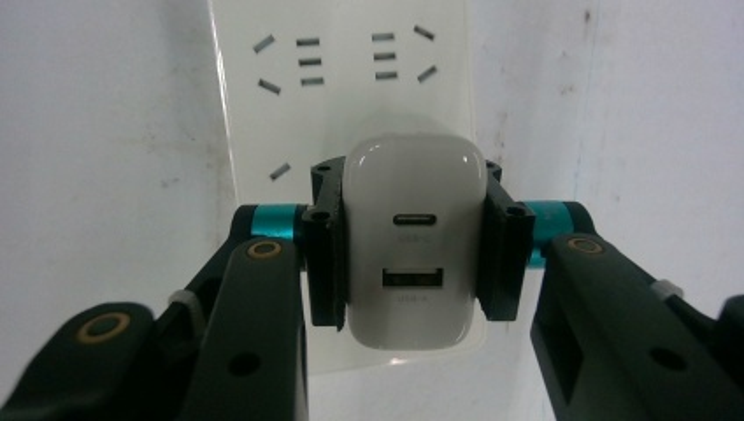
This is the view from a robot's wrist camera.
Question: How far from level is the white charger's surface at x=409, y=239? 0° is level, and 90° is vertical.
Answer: 11°

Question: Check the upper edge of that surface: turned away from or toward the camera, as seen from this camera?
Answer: Toward

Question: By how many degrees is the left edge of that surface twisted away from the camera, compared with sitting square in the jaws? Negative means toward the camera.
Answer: 1

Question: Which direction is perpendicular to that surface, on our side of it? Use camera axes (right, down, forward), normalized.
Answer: x=-0.01, y=0.26, z=-0.96

